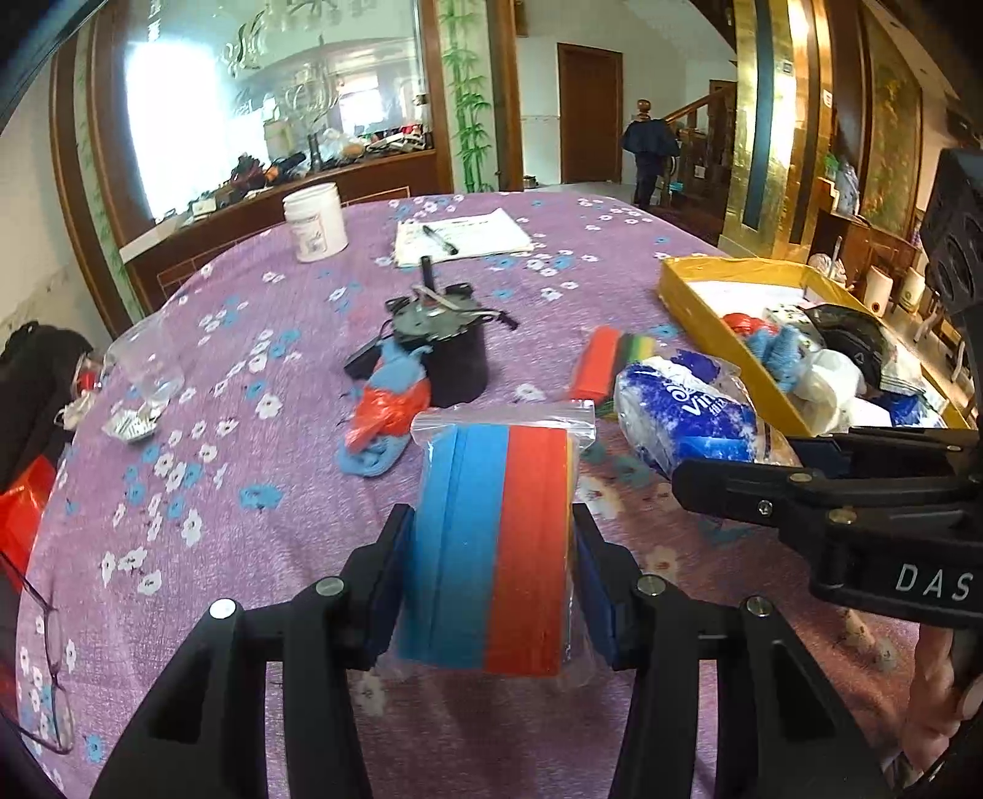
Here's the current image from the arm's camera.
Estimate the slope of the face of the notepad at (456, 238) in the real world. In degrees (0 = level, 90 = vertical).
1°
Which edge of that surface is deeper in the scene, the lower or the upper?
upper
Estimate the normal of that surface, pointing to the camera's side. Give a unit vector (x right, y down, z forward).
(-0.05, -0.73, -0.68)
